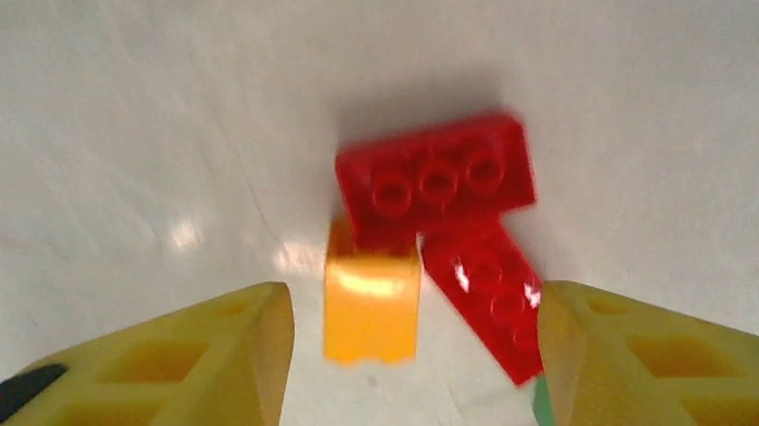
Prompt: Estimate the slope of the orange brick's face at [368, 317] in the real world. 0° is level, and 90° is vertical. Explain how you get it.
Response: Normal (right, down, forward): (0.02, 0.43, -0.90)
Up: (0.03, 0.42, -0.91)
Result: 1 degree.

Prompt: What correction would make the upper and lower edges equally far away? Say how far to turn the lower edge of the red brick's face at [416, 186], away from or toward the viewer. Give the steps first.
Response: Normal (right, down, forward): (0.07, 0.35, -0.93)
Result: Turn it 18 degrees toward the viewer.

